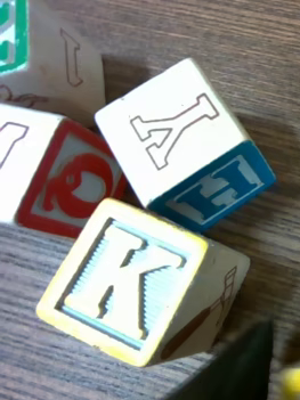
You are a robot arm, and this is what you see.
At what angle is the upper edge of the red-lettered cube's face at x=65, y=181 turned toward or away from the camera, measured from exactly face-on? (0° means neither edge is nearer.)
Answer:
12° toward the camera
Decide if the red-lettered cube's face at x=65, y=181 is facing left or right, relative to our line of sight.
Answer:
Right
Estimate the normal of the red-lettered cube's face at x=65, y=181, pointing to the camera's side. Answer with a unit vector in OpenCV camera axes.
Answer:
x=0.78, y=0.17, z=-0.59
